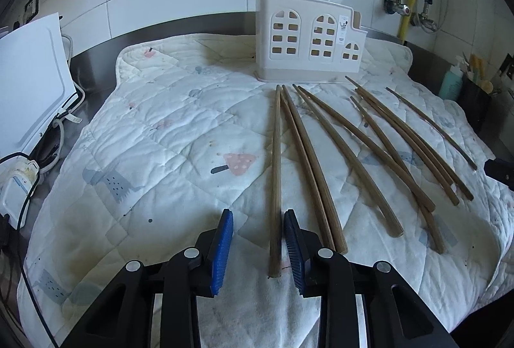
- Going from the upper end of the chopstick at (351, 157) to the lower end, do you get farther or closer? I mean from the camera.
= Closer
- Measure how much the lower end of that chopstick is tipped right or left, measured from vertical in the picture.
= Right by 35 degrees
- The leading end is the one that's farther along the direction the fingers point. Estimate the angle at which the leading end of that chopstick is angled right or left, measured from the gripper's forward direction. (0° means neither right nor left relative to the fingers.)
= Left by 15 degrees
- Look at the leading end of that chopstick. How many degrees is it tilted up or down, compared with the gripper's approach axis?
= Up by 31 degrees
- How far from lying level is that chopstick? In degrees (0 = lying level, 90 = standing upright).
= 1 degree
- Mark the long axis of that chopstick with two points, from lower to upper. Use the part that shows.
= (399, 235) and (292, 85)
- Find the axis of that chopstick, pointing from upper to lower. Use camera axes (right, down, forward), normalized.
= (0.22, 0.73, -0.64)
